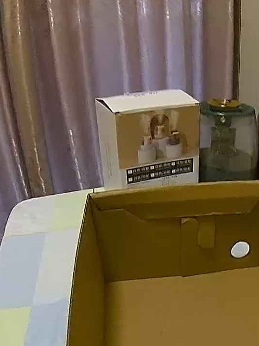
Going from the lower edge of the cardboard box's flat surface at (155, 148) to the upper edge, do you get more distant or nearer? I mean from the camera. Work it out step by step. Normal (right, down, forward): x=0.28, y=0.35, z=-0.89
Result: Nearer
